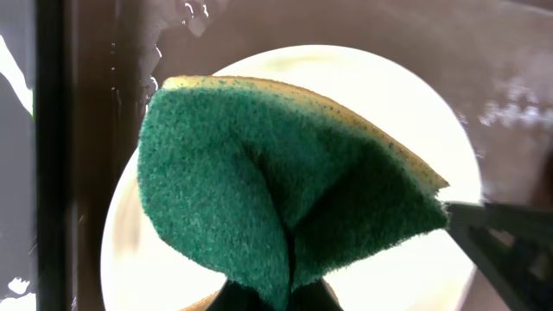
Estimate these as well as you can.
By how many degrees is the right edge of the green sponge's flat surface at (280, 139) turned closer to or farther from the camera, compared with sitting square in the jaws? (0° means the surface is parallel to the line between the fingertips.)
Closer by 1°
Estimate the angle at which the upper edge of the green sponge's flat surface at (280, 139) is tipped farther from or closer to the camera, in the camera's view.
0°
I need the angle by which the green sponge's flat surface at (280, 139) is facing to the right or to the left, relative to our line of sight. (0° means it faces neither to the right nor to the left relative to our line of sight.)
0°
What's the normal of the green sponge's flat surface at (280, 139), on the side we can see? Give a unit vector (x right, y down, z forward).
(-0.02, 0.05, -1.00)
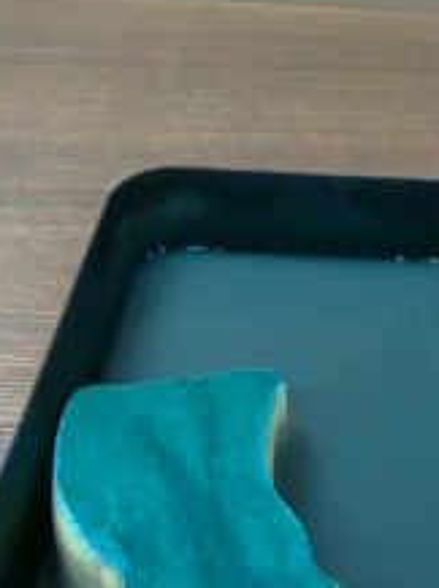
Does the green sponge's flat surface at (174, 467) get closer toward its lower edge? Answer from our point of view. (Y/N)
Y
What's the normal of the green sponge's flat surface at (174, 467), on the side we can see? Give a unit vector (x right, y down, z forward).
(0.02, -0.72, -0.69)
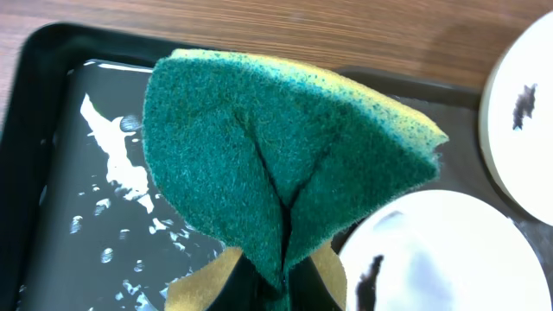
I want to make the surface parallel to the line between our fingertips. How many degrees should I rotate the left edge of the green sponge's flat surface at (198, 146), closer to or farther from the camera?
Turn it closer to the camera by 8°
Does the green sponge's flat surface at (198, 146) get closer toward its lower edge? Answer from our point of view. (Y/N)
N
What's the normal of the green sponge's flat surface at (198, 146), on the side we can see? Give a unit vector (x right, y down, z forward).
(-0.14, 0.37, -0.92)
